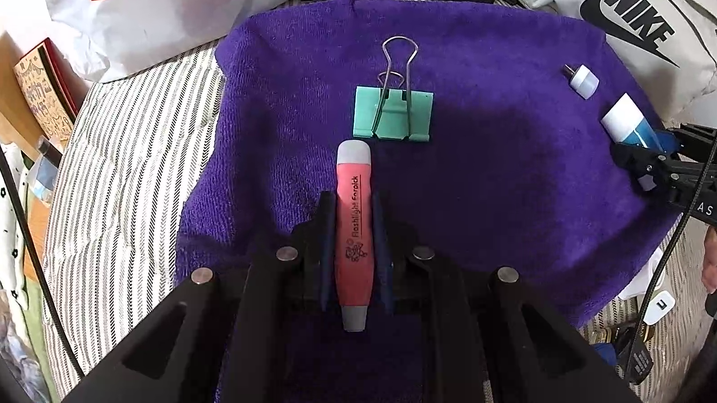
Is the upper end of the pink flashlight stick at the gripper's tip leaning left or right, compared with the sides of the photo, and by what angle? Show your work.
Ends: upper x=351, y=140; lower x=356, y=331
Result: 2 degrees left

